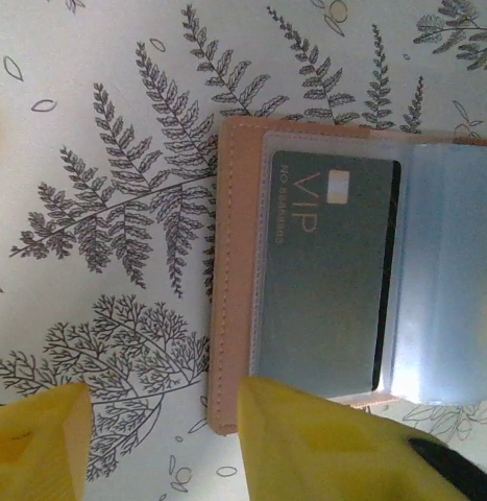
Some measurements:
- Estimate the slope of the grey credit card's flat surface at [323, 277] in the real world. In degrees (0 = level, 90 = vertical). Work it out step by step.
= Normal (right, down, forward): x=0.48, y=0.10, z=-0.87
Up: x=0.49, y=0.10, z=-0.87
Result: 1 deg.
